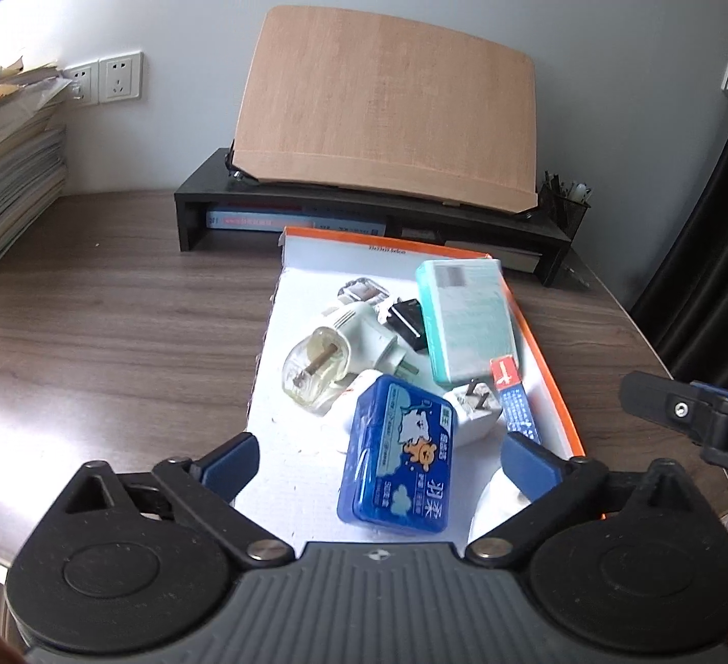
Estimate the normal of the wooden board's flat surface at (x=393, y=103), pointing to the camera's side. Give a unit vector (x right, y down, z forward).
(0.15, 0.15, -0.98)

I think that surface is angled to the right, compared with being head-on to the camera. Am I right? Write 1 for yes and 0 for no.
1

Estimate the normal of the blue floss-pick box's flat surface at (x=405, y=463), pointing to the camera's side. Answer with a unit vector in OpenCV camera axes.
(0.44, -0.51, -0.74)

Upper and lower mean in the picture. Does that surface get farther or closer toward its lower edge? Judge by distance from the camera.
closer

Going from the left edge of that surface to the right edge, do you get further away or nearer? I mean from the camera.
further away

